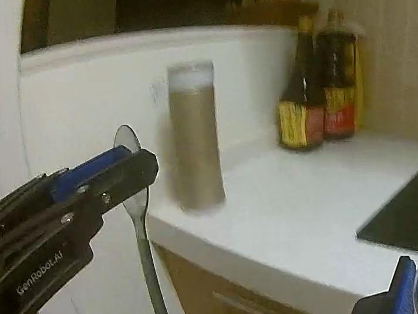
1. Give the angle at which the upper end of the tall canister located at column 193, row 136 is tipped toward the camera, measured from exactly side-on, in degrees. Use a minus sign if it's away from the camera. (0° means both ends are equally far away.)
15
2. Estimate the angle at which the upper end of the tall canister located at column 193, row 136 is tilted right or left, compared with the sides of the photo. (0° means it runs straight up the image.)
4 degrees left
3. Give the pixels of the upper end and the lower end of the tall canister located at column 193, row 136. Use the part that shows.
column 191, row 62 and column 201, row 211
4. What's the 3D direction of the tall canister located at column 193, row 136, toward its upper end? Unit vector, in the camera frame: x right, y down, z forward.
(-0.10, -0.95, -0.31)
